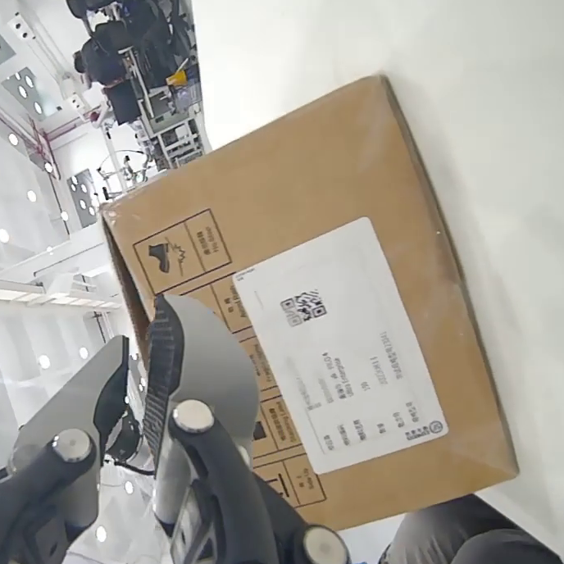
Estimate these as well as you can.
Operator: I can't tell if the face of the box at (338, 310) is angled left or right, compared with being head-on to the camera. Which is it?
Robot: right
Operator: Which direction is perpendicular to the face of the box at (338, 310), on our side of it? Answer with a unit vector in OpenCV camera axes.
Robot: [0.13, 0.07, -0.99]
